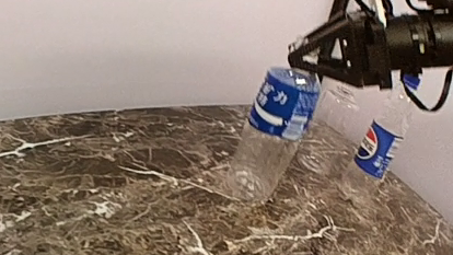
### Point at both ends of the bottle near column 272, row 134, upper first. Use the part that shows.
column 300, row 67 and column 240, row 200

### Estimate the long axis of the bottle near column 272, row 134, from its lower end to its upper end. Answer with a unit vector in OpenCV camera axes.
x=0.31, y=-0.80, z=-0.51

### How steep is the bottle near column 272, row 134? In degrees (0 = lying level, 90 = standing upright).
81°.

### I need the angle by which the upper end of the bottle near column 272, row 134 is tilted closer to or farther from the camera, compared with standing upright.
8° closer to the camera.

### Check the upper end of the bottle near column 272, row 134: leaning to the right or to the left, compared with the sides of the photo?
To the right.

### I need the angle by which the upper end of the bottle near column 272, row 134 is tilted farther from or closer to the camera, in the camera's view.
30° closer to the camera.

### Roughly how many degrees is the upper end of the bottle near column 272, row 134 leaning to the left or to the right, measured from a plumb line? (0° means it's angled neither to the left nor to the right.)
3° to the right.

